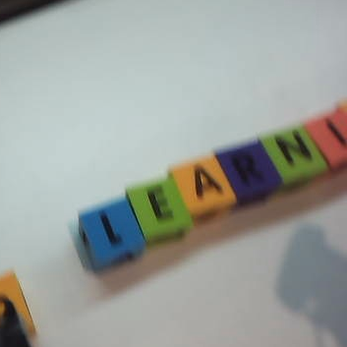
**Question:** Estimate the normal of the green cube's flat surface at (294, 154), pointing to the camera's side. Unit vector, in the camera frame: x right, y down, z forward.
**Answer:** x=0.19, y=-0.39, z=-0.90

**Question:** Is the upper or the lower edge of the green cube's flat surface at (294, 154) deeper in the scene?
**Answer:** the upper edge

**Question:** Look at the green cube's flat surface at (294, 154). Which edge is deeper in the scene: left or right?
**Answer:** the right edge

